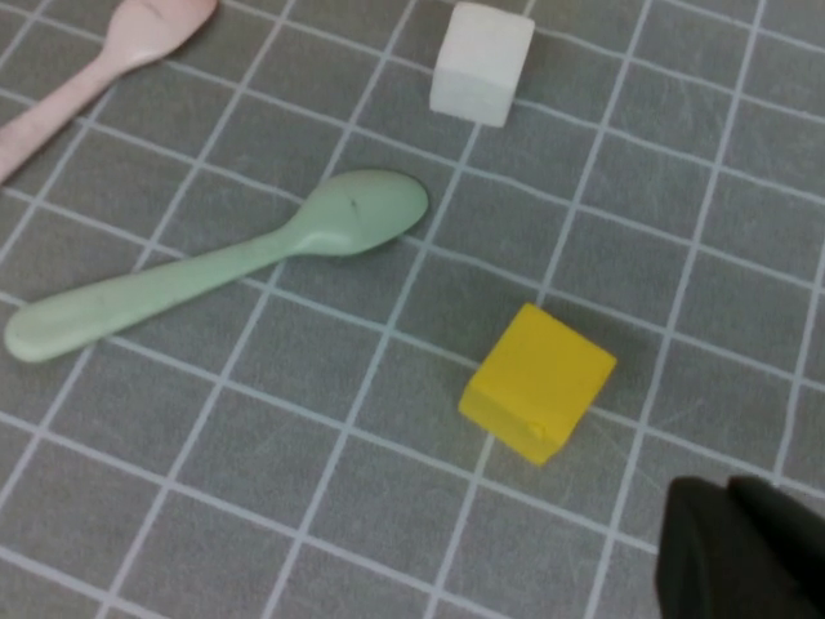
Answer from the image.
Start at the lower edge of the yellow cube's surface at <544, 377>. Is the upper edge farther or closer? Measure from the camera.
farther

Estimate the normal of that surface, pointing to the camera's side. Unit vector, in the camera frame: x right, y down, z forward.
x=0.05, y=-0.38, z=-0.92

